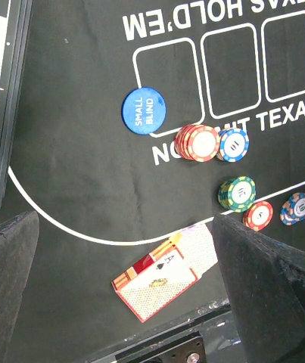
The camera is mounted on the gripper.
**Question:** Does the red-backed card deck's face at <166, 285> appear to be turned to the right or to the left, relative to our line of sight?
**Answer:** right

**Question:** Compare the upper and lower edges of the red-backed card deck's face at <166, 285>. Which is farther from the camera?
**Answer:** lower

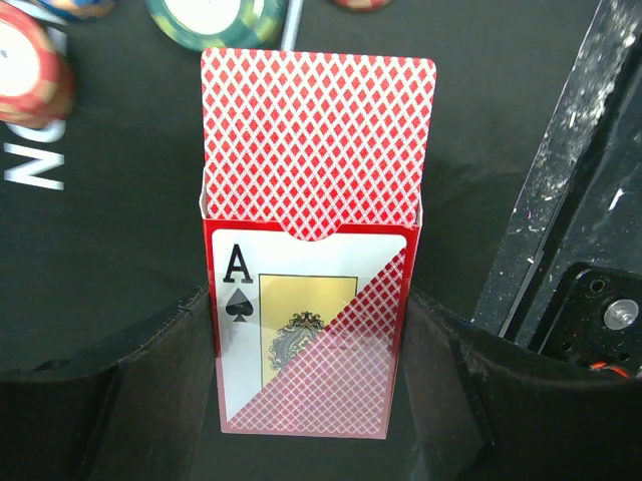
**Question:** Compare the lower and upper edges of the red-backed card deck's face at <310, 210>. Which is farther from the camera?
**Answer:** lower

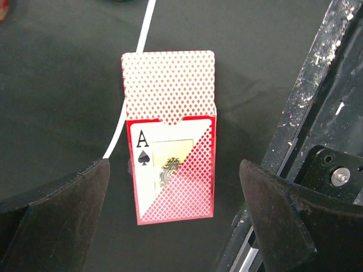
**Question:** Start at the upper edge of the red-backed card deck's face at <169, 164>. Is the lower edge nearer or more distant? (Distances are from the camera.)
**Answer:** more distant

